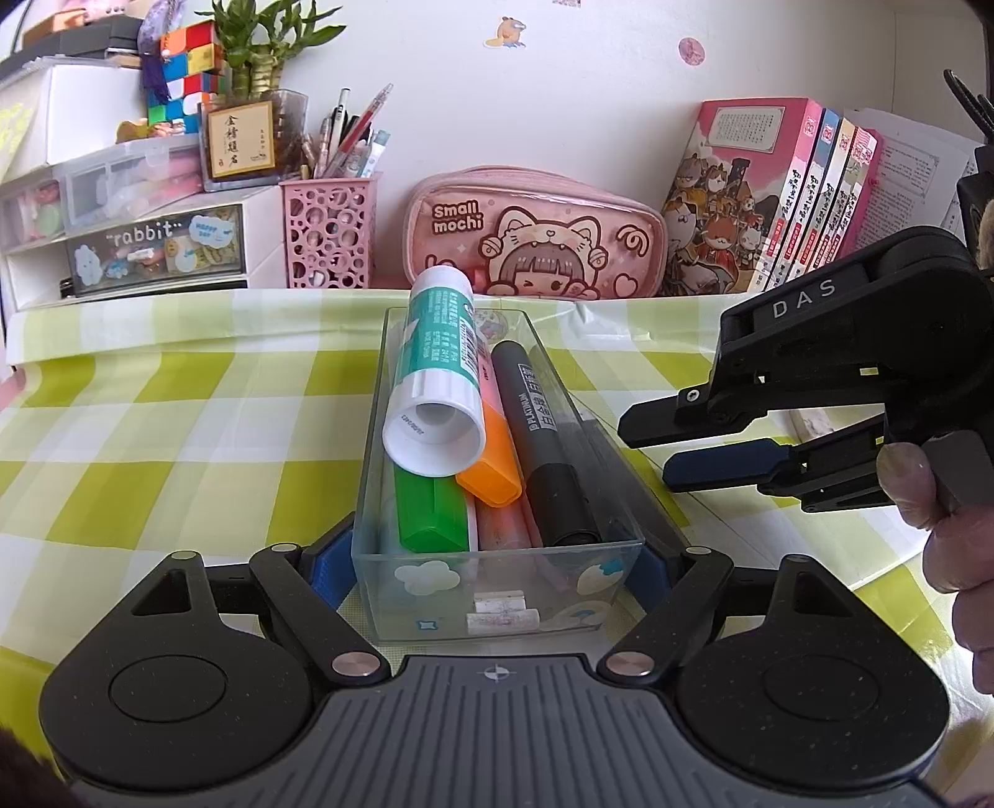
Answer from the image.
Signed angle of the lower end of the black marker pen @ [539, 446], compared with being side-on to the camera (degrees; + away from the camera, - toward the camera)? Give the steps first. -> Ends: lower [574, 550]; upper [502, 341]
Axis, upper to lower (right, down, forward): x=0.13, y=0.50, z=-0.86
Result: -57
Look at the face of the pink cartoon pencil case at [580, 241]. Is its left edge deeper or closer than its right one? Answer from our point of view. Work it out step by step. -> Normal (right, down, forward): x=0.26, y=0.49, z=-0.83
Result: Closer
